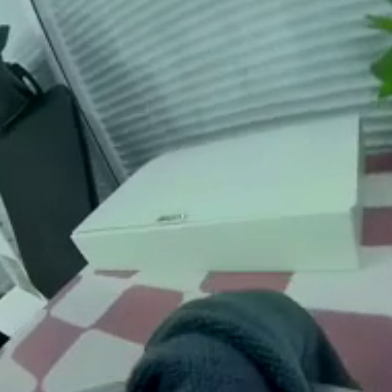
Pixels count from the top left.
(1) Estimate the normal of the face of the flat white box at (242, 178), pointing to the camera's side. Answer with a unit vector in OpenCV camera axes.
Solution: [-0.37, -0.85, -0.38]
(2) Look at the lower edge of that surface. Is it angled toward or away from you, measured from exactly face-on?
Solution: toward
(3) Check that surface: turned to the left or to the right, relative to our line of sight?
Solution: left
